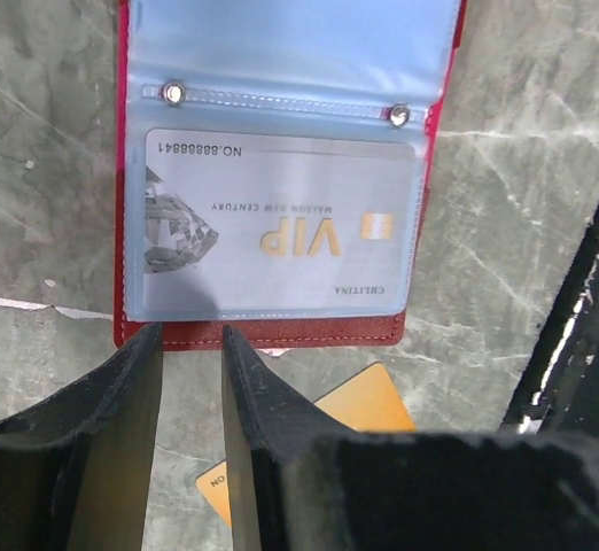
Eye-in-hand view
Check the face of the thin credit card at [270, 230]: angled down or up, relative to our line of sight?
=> Down
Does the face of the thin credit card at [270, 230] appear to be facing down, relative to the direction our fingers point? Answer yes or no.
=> No
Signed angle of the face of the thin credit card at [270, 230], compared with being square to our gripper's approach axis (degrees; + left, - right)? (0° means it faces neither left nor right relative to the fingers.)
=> -14
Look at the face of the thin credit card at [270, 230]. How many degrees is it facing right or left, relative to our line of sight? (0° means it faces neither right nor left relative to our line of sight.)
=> Right by 18 deg
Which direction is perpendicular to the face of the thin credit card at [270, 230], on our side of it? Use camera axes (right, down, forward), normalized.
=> (0.36, 0.25, -0.90)
